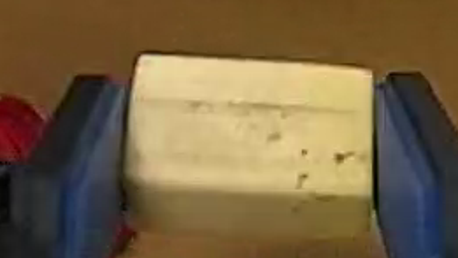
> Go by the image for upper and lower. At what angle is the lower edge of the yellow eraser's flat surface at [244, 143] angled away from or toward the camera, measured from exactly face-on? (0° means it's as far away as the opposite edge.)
30 degrees toward
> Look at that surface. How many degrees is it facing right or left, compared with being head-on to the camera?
0 degrees
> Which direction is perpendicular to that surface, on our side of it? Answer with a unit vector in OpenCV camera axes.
[-0.02, -0.51, -0.86]
